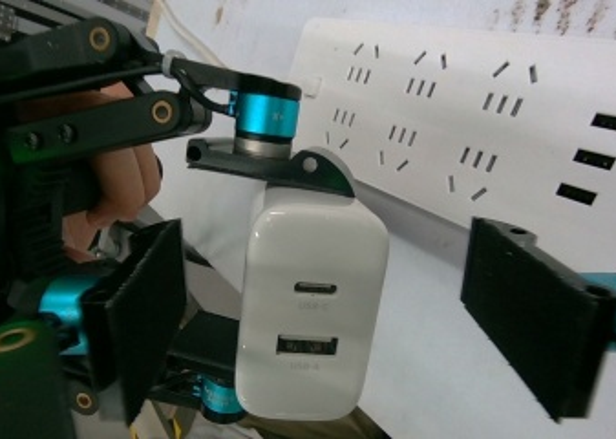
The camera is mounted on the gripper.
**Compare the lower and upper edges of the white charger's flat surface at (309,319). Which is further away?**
Lower.

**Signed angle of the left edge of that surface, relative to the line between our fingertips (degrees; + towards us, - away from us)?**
-1

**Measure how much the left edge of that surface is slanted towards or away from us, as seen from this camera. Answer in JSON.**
{"direction": "towards", "degrees": 3}

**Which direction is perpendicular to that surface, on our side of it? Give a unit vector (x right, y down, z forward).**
x=0.05, y=0.23, z=-0.97

